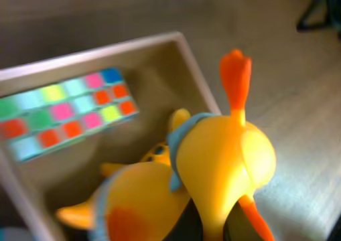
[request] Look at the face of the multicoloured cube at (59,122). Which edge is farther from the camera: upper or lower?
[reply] upper
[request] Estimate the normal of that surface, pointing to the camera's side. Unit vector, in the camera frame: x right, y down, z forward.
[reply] x=0.35, y=-0.22, z=-0.91
